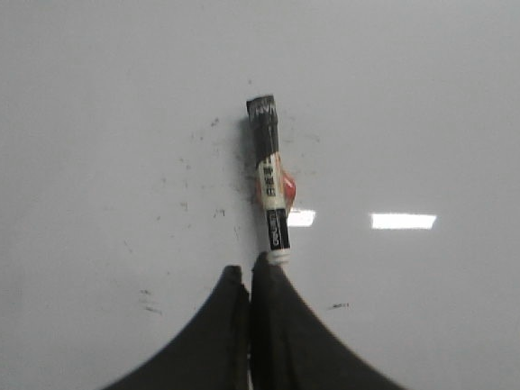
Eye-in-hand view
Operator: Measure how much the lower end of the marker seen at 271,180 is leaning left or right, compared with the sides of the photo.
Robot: 8 deg right.
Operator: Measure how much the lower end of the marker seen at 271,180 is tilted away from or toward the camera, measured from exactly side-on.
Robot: 10 deg away from the camera.
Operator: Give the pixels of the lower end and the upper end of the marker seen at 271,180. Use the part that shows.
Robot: 282,263 and 259,96
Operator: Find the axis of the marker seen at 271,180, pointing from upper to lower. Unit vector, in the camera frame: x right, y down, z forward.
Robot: x=0.14, y=0.97, z=0.20
